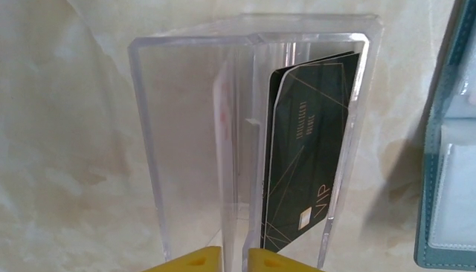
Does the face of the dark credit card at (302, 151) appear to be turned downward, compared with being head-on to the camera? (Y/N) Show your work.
Normal (right, down, forward): (0.61, 0.35, -0.71)
Result: Y
